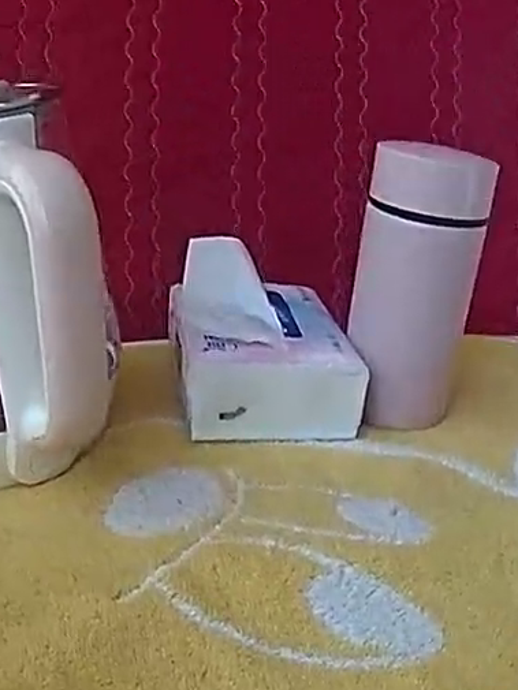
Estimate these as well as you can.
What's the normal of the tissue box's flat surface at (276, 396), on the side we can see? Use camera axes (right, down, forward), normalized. x=0.15, y=0.29, z=-0.94
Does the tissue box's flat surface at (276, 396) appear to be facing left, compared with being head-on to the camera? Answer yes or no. no
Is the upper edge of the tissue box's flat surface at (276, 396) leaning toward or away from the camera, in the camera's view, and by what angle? 21° toward the camera
